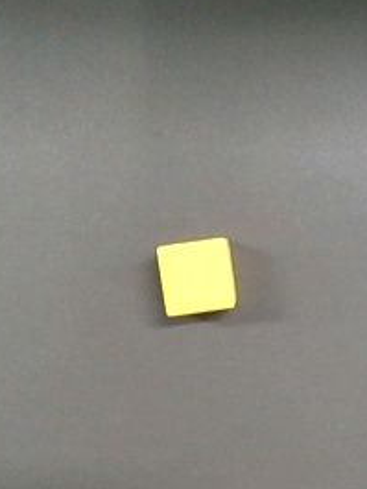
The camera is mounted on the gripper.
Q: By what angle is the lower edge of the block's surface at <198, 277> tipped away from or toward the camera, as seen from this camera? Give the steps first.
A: Normal (right, down, forward): [-0.09, -0.09, -0.99]
Result: 3 deg toward
